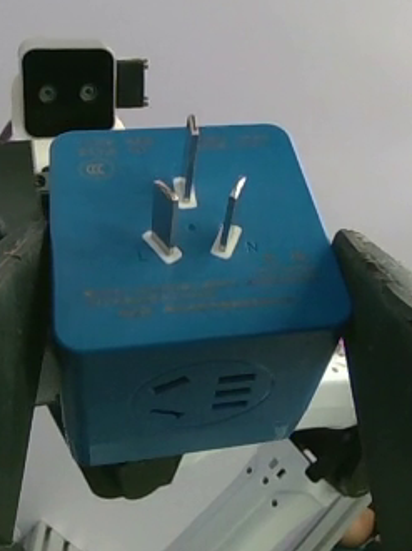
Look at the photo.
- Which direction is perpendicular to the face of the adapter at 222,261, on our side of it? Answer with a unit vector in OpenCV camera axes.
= x=0.12, y=-0.52, z=-0.85
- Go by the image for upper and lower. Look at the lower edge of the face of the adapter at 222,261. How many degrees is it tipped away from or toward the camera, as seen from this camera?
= 33 degrees toward the camera
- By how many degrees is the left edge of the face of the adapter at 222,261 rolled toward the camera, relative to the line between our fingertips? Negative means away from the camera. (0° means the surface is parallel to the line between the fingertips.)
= 6
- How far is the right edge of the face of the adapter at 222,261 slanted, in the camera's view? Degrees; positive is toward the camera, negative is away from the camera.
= -9
